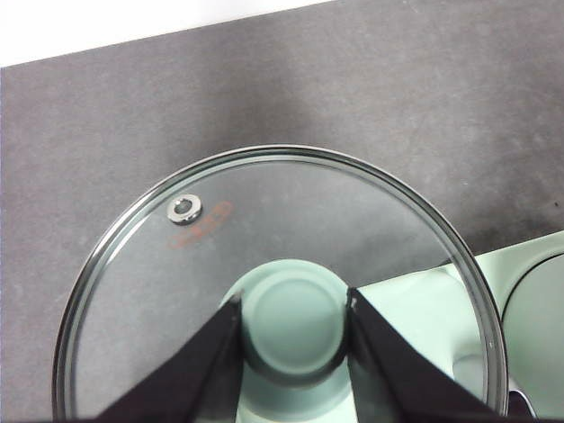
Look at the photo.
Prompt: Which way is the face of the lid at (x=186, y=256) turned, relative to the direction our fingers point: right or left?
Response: right

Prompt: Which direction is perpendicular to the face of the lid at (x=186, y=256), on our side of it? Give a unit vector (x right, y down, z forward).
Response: [0.11, -0.21, -0.97]

